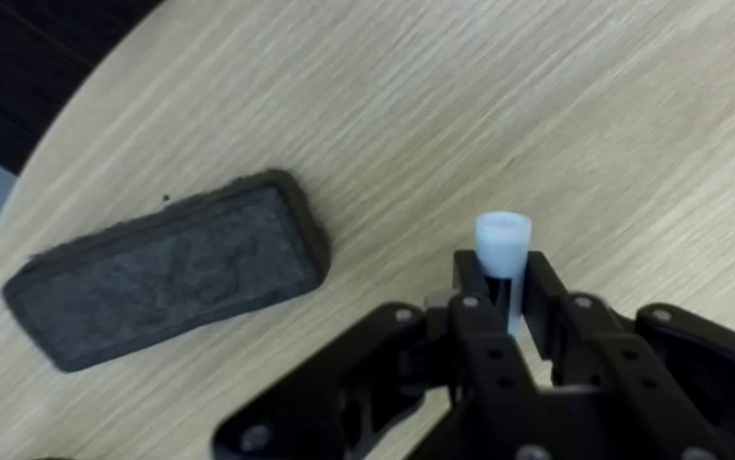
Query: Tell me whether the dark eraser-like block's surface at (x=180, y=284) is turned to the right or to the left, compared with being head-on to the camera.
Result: to the left
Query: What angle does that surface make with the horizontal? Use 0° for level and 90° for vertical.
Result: 4°
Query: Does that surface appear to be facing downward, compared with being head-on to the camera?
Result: yes
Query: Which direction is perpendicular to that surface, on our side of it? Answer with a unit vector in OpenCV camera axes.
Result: (-0.08, 0.31, -0.95)
